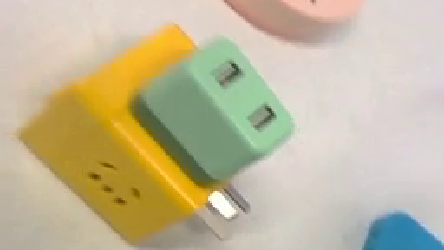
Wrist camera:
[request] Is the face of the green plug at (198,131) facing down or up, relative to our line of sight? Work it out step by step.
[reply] Normal (right, down, forward): (-0.59, 0.48, -0.65)
Result: Down.
